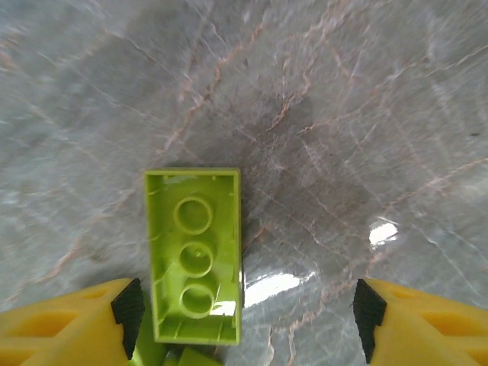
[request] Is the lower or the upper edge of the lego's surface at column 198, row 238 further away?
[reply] lower
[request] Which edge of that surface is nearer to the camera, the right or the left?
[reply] right
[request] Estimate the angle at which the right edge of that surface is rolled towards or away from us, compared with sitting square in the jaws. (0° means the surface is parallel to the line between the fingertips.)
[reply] 7° towards
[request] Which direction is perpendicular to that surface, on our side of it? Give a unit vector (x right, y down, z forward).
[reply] x=-0.13, y=0.21, z=-0.97
